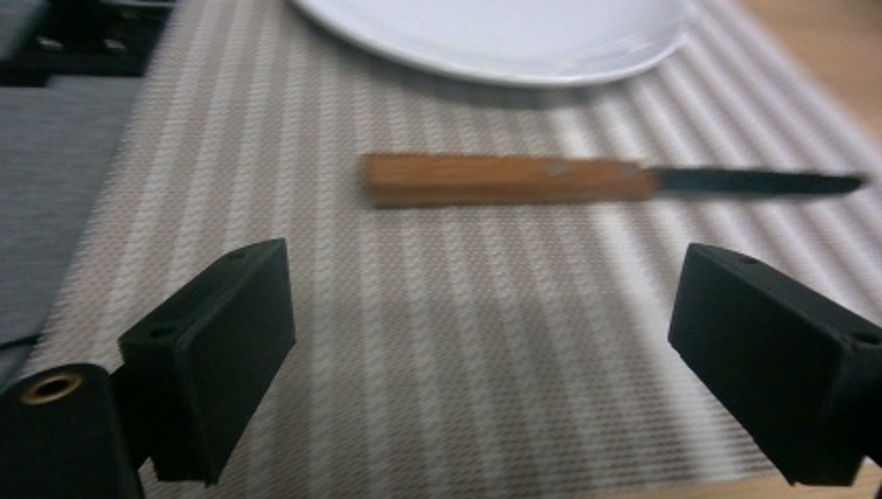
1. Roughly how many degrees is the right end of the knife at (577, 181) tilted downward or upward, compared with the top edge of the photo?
0 deg
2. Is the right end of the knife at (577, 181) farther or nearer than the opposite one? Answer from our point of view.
farther
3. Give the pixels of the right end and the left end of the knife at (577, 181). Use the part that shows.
(866, 183) and (360, 180)
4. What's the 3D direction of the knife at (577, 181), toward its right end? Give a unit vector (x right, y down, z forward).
x=0.97, y=-0.03, z=0.23
